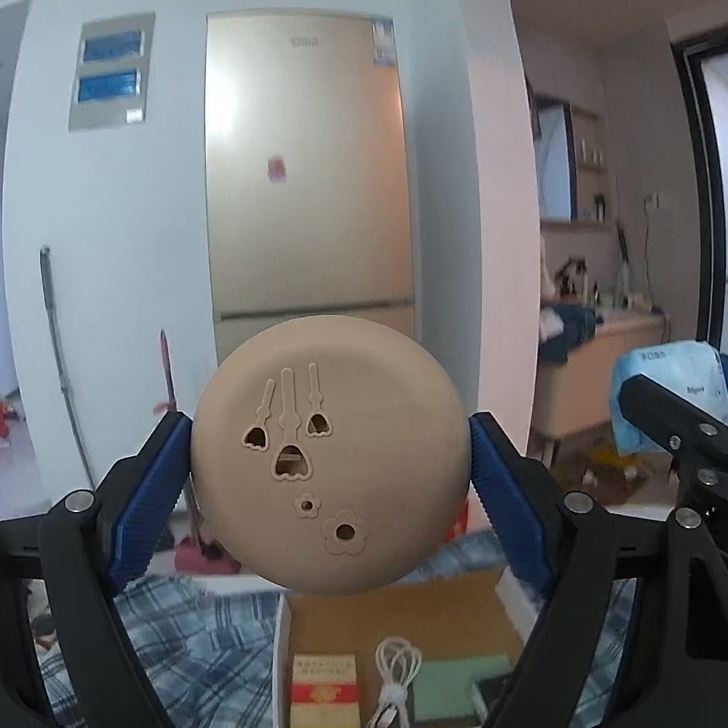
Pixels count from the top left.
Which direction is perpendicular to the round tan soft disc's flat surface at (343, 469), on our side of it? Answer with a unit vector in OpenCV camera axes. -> [0.04, -0.19, -0.98]
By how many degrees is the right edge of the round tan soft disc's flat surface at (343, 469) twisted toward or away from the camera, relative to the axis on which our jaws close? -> 3 degrees toward the camera
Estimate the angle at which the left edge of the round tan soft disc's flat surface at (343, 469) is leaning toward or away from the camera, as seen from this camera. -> 0 degrees
